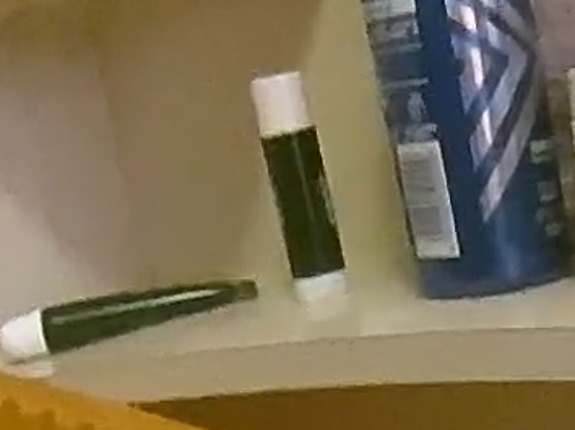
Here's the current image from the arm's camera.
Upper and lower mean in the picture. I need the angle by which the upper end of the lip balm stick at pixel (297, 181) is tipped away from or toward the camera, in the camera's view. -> toward the camera by 5 degrees
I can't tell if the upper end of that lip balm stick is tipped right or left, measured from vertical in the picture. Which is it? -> left
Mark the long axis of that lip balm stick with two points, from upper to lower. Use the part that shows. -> (272, 72) and (323, 291)
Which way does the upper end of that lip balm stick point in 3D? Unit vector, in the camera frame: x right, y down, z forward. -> [-0.24, -0.97, -0.10]
